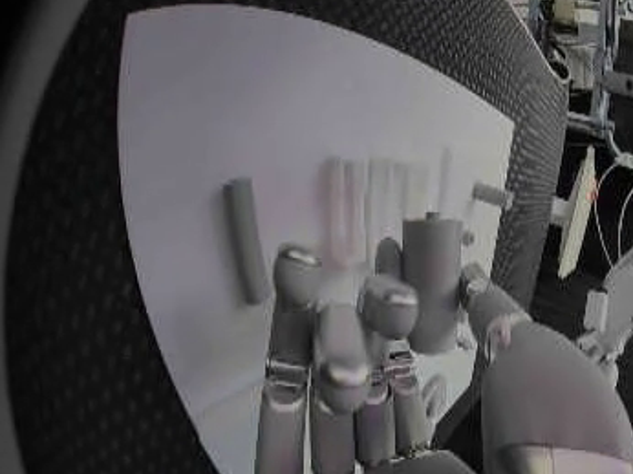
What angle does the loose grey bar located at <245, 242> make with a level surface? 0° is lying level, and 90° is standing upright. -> 3 degrees
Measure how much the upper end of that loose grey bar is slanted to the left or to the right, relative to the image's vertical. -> 12 degrees to the left
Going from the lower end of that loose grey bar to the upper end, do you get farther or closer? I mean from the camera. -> Closer
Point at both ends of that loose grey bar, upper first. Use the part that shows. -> <234, 179> and <260, 303>
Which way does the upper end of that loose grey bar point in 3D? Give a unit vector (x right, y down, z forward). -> [-0.18, -0.95, -0.25]
